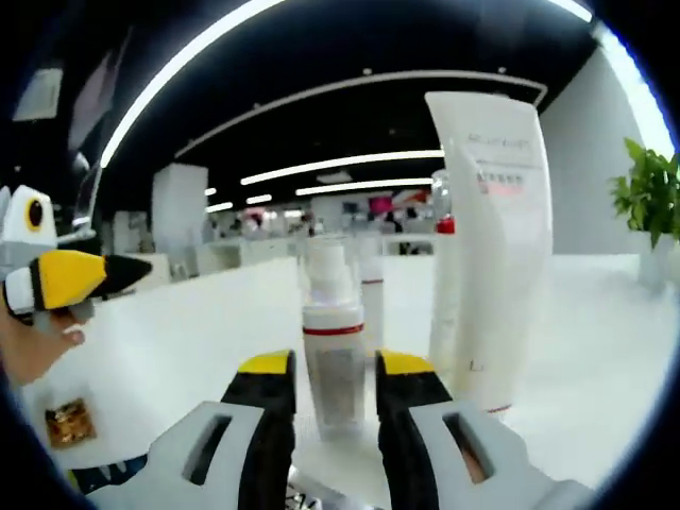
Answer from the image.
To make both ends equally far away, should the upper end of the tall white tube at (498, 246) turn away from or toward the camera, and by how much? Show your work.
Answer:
Ends: upper (466, 84); lower (474, 408)
Axis, lower to upper (right, down, forward): [-0.07, -1.00, -0.07]
Result: Turn it 5 degrees away from the camera.
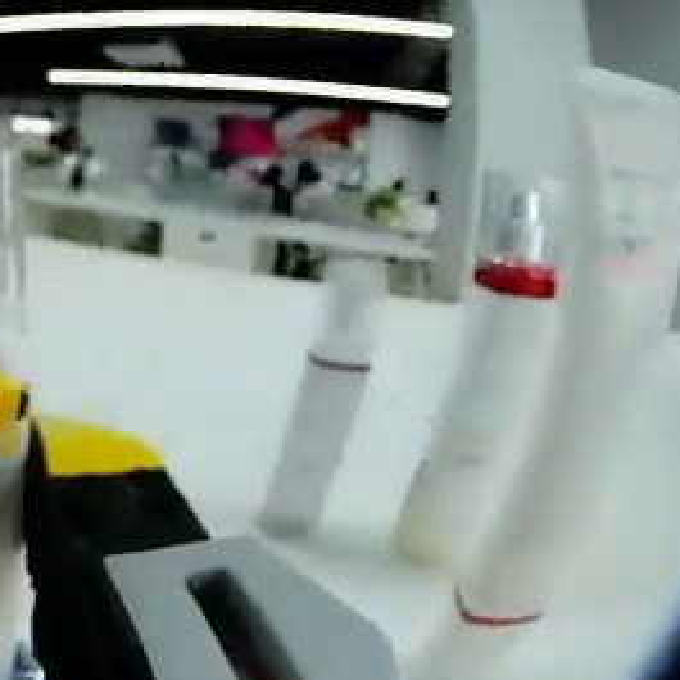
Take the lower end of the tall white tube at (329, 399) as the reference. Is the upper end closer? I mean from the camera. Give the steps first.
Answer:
Ends: upper (361, 257); lower (279, 536)
Axis, lower to upper (right, down, forward): [0.20, -0.96, -0.18]
Result: Yes.
